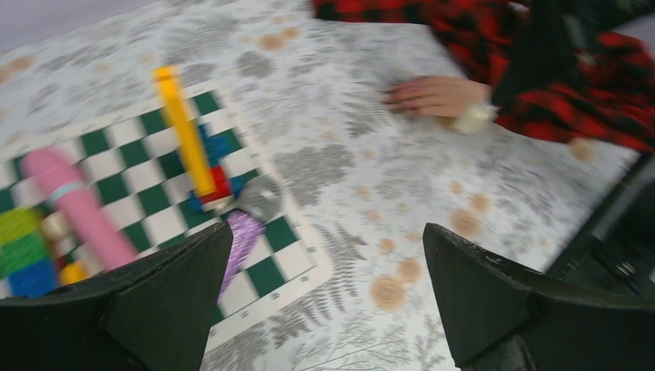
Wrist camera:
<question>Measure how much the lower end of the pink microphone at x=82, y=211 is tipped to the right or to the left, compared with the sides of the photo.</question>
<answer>Right by 38°.</answer>
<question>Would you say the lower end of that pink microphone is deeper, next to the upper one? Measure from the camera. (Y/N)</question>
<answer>N</answer>
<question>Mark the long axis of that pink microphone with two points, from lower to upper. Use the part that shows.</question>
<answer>x=125, y=266 and x=34, y=150</answer>
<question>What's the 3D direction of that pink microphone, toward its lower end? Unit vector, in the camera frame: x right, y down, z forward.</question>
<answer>(0.68, 0.71, -0.15)</answer>
